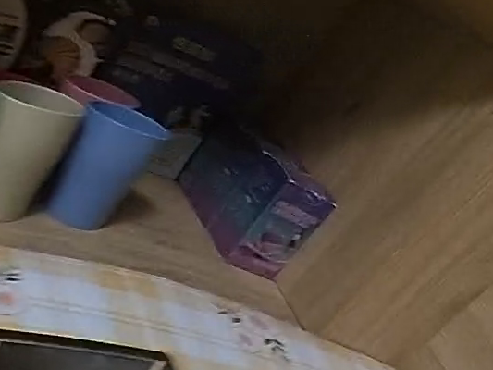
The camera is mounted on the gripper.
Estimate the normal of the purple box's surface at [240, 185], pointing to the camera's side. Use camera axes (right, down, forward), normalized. x=-0.77, y=-0.37, z=-0.53
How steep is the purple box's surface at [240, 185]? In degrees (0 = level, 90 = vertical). 89°
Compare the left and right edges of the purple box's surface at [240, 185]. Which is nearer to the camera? the right edge
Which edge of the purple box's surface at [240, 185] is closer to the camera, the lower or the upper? the lower edge
